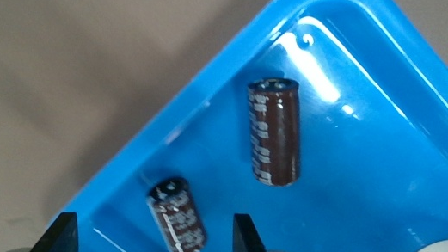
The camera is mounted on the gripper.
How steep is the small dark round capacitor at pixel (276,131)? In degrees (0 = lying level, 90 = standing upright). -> 4°
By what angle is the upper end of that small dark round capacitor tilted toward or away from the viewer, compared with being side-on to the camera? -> 28° toward the viewer
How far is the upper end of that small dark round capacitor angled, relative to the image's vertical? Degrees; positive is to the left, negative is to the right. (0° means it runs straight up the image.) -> 2
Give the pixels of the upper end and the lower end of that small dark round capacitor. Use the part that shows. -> (274,79) and (278,185)
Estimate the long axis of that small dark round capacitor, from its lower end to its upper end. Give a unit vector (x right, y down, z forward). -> x=-0.09, y=-0.90, z=-0.43
